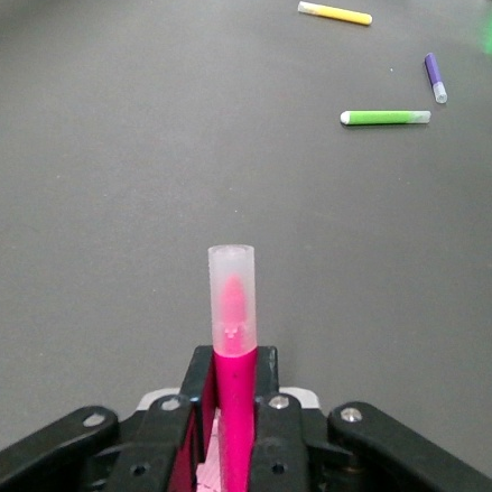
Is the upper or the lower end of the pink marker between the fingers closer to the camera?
the upper end
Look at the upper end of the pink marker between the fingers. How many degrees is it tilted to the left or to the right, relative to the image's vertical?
2 deg to the left
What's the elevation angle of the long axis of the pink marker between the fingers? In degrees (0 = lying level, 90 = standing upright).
48 deg
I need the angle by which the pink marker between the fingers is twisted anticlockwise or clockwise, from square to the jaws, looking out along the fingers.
0 deg
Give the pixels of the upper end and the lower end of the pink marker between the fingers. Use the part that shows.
<230, 245> and <239, 491>
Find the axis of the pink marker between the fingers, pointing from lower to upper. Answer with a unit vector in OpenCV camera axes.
[-0.03, -0.98, -0.18]
